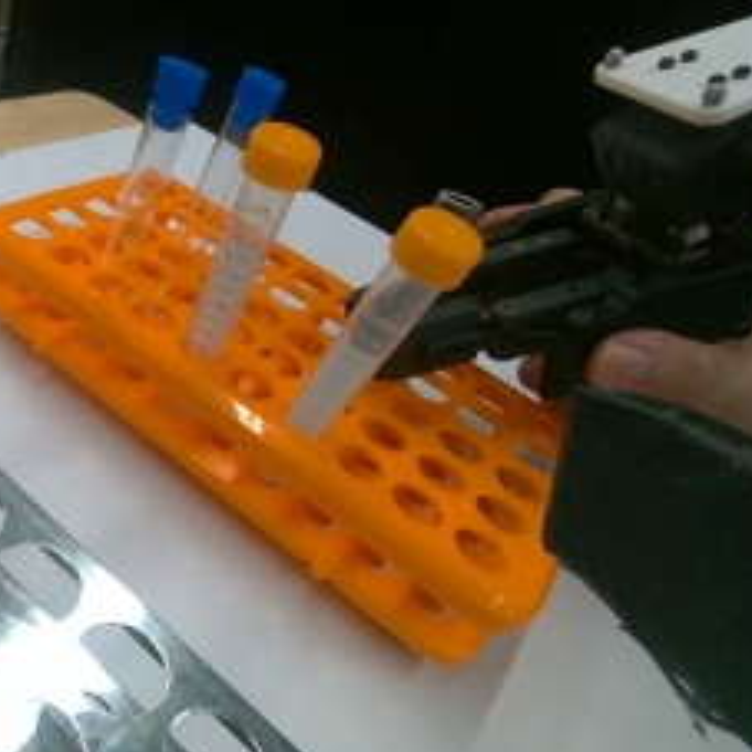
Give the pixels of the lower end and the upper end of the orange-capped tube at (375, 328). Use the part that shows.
(297, 431) and (460, 215)
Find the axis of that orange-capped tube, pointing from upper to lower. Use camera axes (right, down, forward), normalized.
(-0.49, 0.63, 0.61)
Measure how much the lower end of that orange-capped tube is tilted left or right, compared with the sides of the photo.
Left by 37°
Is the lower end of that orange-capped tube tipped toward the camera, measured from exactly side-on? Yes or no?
No
